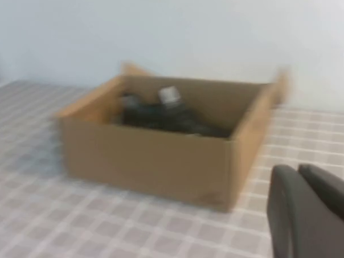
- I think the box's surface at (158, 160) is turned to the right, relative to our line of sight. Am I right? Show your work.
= Normal (right, down, forward): [-0.43, 0.46, -0.78]
Result: nope
